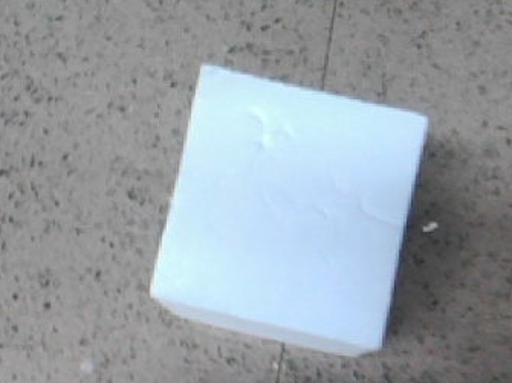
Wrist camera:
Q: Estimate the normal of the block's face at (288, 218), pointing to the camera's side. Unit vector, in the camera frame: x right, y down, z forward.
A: (-0.01, -0.27, -0.96)
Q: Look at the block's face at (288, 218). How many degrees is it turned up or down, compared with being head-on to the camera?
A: up by 14 degrees
